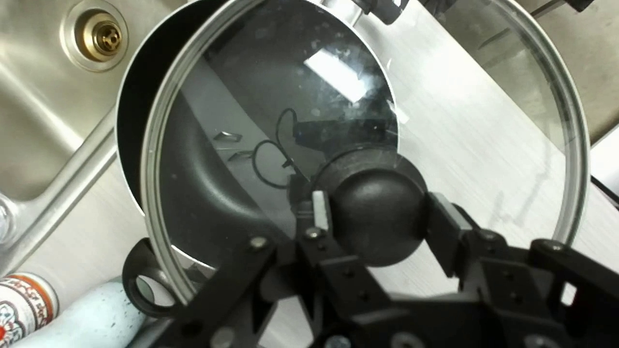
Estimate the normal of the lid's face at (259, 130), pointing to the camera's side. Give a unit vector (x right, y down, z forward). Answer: (-0.03, 0.15, -0.99)
